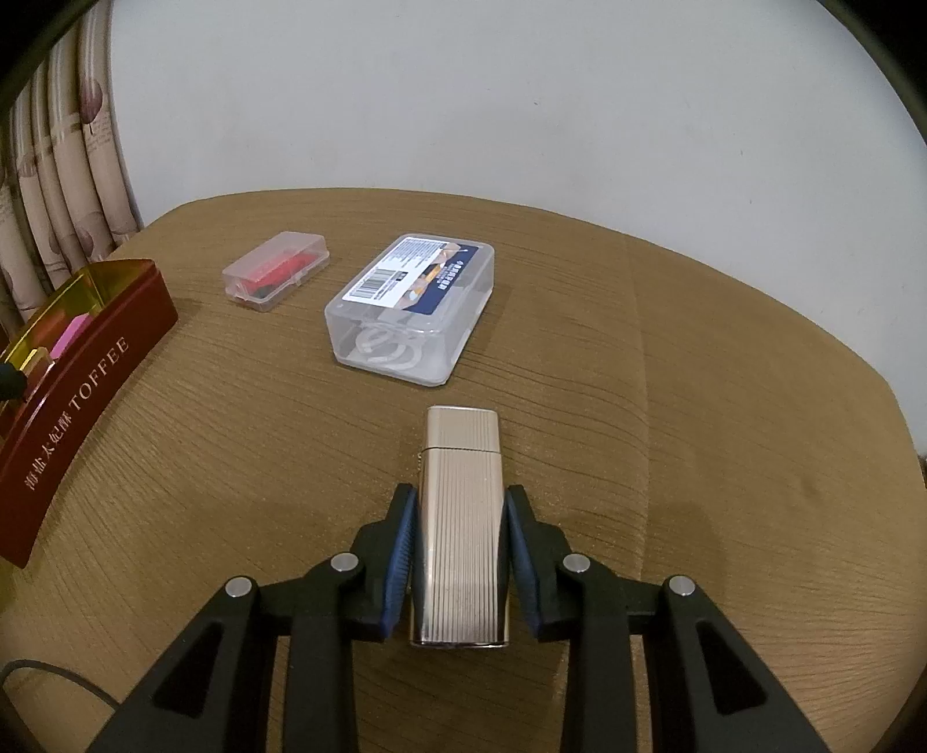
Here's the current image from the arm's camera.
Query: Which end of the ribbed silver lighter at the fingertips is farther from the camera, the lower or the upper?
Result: upper
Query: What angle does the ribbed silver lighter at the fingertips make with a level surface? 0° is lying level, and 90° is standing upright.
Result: 3°
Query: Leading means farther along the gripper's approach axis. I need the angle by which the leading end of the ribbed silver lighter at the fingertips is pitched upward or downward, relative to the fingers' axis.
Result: up by 38°
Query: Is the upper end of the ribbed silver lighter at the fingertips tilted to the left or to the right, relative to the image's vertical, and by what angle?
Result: right by 1°
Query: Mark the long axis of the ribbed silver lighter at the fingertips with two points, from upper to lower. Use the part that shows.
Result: 463,406 and 459,647
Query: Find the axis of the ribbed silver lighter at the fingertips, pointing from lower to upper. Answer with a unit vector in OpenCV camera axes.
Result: (0.02, -0.76, 0.65)
